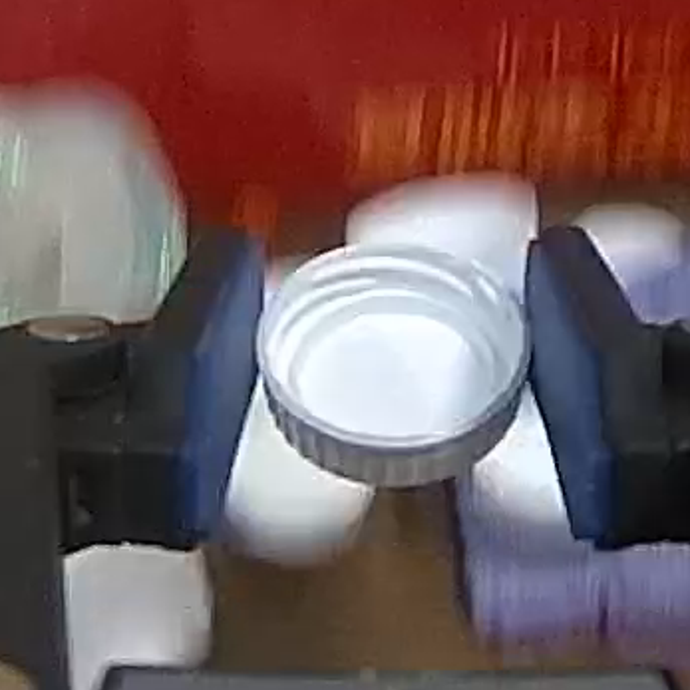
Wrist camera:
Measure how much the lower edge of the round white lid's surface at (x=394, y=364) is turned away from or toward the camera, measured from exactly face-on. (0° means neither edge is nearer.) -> toward by 20°
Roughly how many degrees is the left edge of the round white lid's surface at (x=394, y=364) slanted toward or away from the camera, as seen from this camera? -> away by 5°
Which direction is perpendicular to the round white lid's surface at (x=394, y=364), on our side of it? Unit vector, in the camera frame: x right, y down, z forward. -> x=-0.12, y=-0.36, z=-0.93
